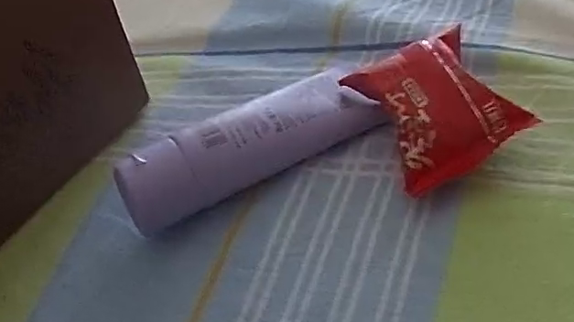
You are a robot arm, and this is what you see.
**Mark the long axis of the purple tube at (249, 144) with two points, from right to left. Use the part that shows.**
(377, 89) and (124, 205)

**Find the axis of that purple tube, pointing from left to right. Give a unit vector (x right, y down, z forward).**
(0.85, -0.39, 0.35)

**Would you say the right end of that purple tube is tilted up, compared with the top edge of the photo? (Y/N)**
Y

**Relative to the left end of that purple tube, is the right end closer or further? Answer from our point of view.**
further

